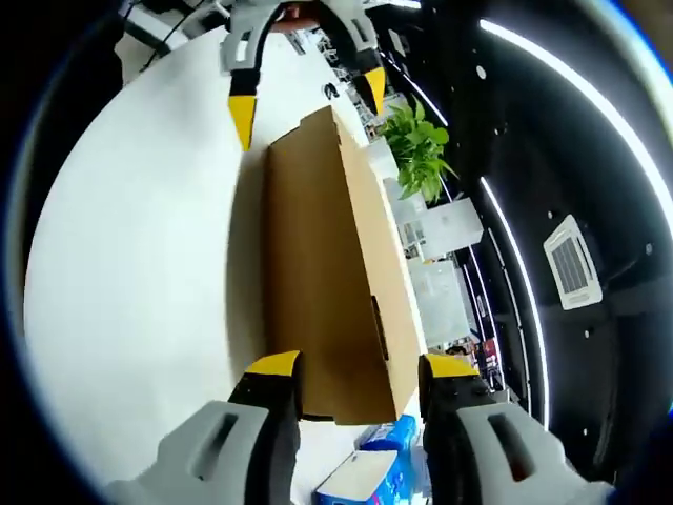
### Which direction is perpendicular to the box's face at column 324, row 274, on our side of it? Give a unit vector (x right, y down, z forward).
(-0.49, -0.34, -0.80)

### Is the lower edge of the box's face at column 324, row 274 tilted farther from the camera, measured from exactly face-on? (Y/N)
N

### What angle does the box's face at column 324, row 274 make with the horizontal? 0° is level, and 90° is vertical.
90°

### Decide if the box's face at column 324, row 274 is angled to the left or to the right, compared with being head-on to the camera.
To the left

